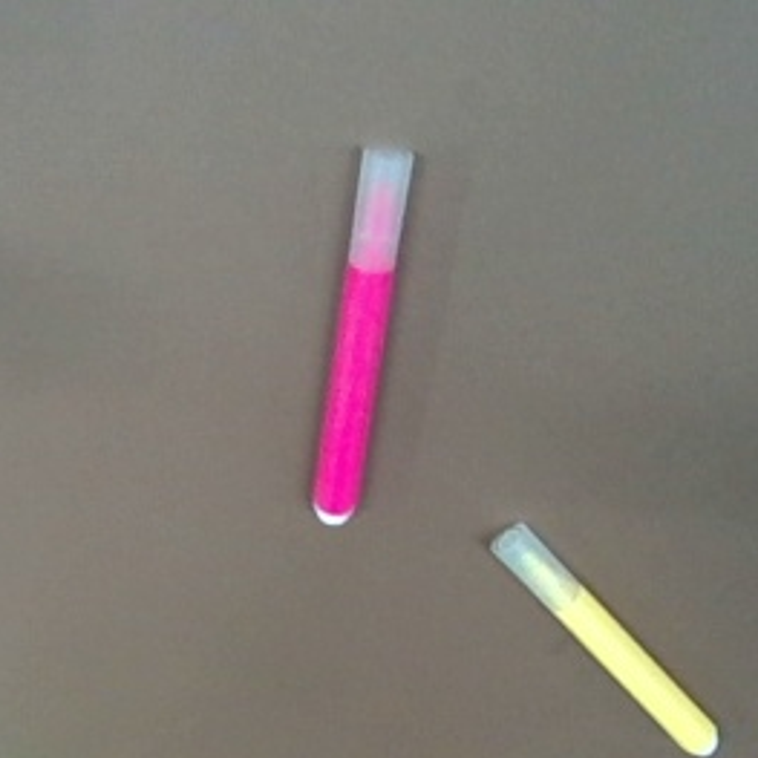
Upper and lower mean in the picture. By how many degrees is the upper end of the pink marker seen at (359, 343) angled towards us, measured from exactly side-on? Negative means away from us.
21
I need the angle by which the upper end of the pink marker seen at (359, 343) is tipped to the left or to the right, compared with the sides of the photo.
To the right by 9°.
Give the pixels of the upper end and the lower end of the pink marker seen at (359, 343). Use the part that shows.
(389, 149) and (332, 523)
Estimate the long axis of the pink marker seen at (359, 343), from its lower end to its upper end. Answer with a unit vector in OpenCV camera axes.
[0.14, -0.91, -0.38]
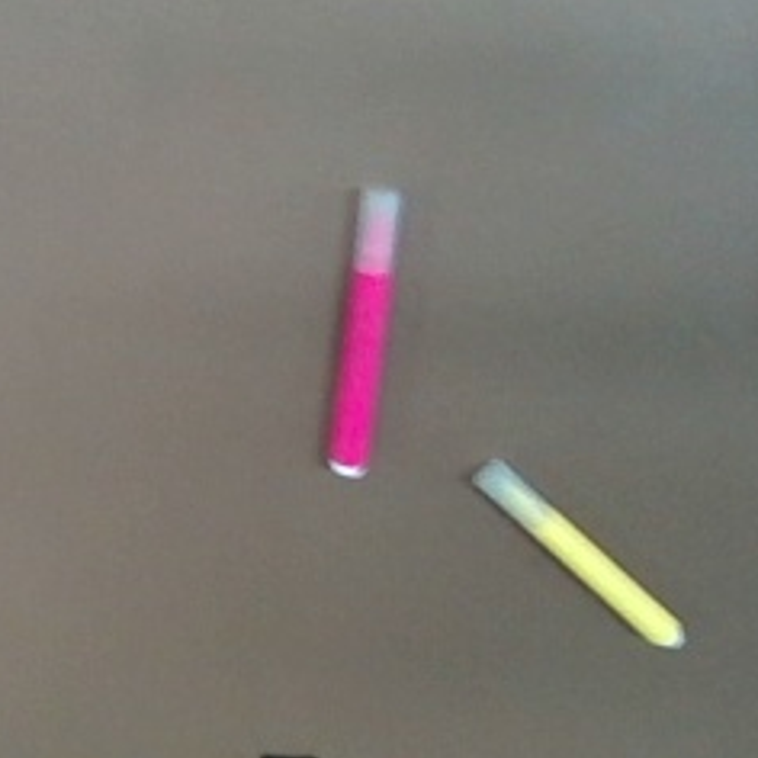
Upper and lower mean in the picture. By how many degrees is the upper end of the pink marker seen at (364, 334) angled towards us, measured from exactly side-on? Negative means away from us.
16
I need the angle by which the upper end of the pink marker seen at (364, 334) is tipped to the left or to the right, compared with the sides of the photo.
To the right by 7°.
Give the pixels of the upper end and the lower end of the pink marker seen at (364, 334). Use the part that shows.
(382, 190) and (347, 476)
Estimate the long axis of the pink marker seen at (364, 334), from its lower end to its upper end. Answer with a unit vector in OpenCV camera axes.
[0.12, -0.95, -0.30]
